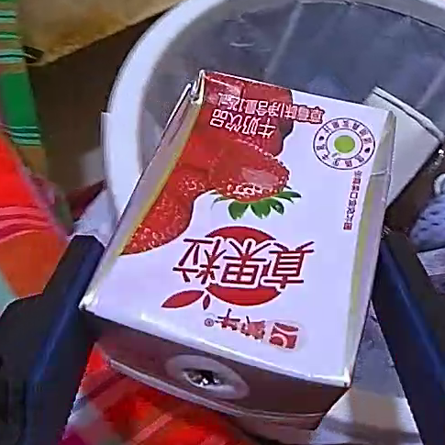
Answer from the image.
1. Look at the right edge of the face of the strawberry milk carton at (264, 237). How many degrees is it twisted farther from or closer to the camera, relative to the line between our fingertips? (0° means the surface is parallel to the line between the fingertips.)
3 degrees farther
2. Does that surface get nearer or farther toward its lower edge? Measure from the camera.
nearer
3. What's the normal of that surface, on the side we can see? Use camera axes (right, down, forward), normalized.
(0.04, -0.57, -0.82)
